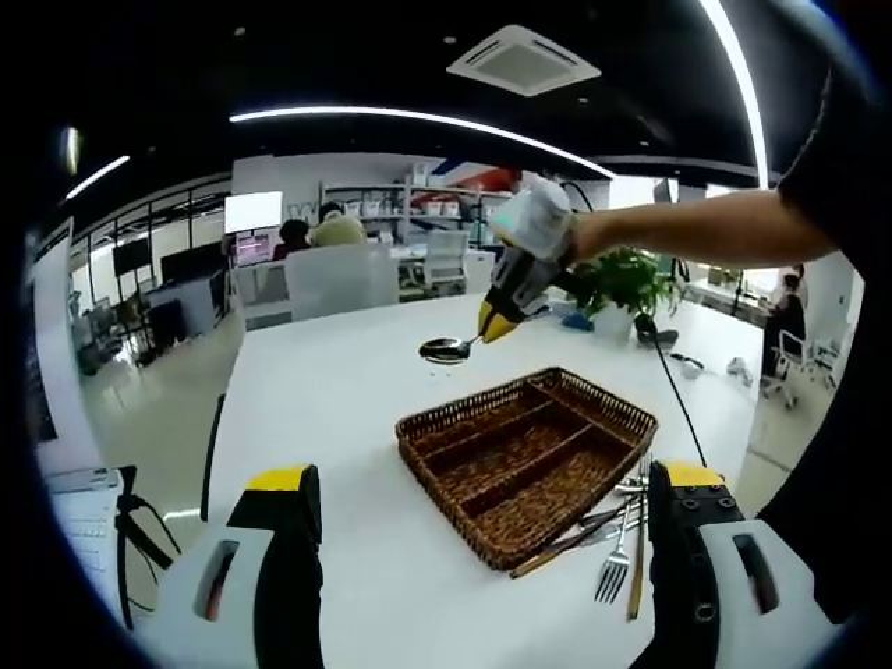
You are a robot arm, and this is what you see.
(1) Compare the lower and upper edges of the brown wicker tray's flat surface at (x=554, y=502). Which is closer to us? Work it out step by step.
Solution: Normal (right, down, forward): (0.00, -0.93, -0.36)
Result: The lower edge
